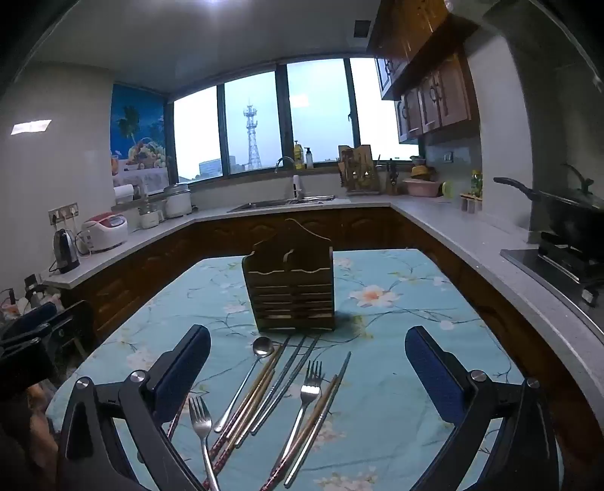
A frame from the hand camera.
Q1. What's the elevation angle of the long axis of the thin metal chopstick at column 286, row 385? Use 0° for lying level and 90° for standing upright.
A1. 0 degrees.

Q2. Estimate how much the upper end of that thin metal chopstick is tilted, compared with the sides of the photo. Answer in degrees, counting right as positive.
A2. 34

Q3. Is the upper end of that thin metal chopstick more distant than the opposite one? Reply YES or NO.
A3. YES

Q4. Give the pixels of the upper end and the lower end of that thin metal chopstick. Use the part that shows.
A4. column 319, row 334 and column 251, row 434

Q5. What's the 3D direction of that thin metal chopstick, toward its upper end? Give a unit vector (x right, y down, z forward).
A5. [0.43, -0.31, 0.85]

